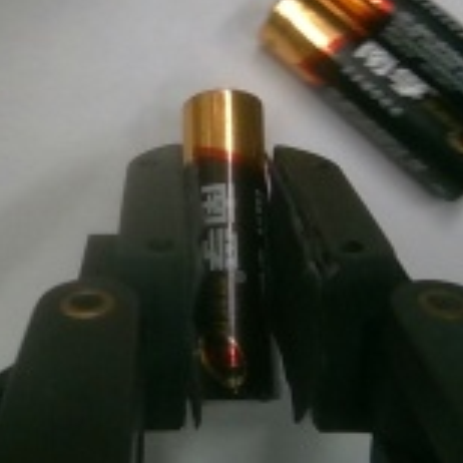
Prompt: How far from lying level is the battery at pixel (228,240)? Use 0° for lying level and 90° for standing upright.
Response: 5°

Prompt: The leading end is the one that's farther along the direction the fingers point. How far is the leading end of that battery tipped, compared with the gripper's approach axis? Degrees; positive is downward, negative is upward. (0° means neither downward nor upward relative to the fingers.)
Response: -56

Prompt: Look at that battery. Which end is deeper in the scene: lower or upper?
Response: the upper end

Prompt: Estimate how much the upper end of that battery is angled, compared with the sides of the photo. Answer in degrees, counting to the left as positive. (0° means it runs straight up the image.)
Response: 3

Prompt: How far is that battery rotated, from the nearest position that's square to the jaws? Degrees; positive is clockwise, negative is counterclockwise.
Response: -2

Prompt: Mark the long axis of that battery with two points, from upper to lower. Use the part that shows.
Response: (221,90) and (236,399)

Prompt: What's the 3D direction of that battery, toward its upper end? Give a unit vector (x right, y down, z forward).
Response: [-0.05, -0.98, 0.18]

